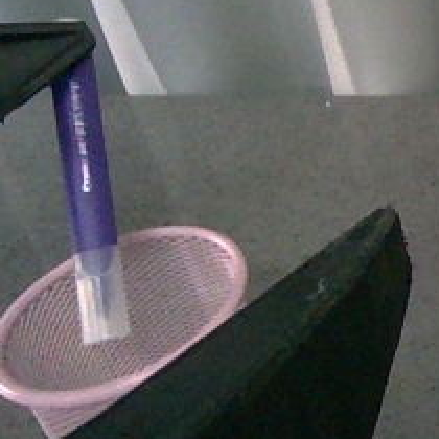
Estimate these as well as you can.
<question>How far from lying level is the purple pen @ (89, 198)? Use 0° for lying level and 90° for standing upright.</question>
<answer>74°</answer>
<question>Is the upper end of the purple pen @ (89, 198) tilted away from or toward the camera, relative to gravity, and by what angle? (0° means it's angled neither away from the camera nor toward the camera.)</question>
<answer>8° away from the camera</answer>
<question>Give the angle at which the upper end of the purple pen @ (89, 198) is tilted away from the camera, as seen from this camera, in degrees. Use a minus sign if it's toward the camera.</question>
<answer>-22</answer>
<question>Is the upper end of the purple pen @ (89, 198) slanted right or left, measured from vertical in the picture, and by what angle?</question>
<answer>7° left</answer>
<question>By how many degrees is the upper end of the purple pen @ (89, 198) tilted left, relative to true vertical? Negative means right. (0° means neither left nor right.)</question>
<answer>-14</answer>
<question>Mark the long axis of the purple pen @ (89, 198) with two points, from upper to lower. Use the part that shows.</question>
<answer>(71, 58) and (106, 340)</answer>
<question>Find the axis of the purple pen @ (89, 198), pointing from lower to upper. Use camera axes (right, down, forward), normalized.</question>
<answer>[-0.11, -0.90, -0.41]</answer>
